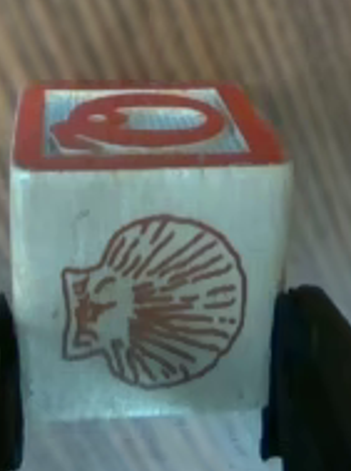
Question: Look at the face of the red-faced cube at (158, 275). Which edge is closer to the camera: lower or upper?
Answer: upper

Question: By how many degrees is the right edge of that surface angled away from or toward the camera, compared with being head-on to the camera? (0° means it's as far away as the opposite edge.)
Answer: away by 5°

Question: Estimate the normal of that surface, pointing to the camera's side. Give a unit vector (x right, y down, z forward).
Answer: [0.10, 0.40, -0.91]

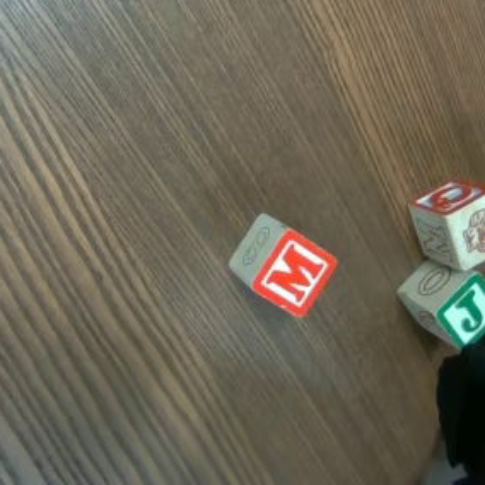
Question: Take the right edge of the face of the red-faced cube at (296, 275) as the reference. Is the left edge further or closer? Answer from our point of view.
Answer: closer

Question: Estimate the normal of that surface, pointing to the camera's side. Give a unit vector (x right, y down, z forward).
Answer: [0.32, 0.27, -0.91]

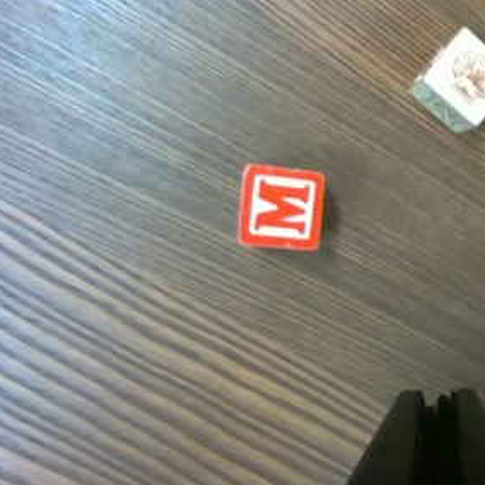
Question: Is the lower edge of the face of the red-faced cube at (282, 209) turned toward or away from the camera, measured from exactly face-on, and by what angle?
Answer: away by 2°

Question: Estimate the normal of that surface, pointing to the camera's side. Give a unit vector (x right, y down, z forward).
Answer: [-0.05, 0.09, -0.99]

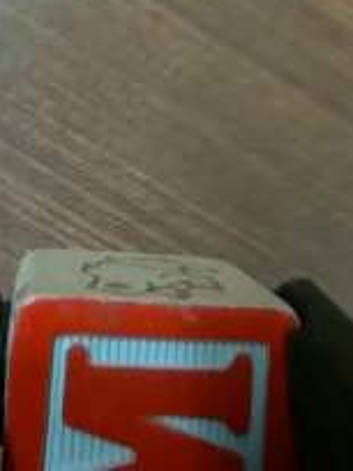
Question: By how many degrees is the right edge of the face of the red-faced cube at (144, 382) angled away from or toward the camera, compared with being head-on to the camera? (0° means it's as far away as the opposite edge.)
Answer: away by 5°

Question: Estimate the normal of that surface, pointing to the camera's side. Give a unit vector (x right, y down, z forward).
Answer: [0.12, 0.17, -0.98]

